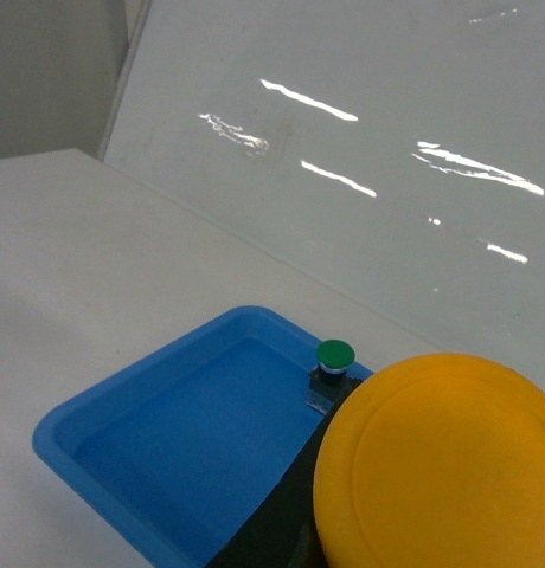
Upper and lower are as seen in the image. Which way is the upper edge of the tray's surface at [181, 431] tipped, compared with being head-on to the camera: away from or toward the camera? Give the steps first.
Normal (right, down, forward): [0.07, -0.82, -0.57]
Result: Away
